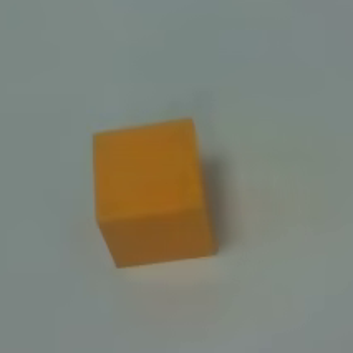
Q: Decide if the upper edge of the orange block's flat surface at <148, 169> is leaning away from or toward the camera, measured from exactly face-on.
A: Away from the camera
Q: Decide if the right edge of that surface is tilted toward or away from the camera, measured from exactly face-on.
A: Toward the camera
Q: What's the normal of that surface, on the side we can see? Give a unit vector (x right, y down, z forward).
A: [-0.12, -0.51, -0.85]
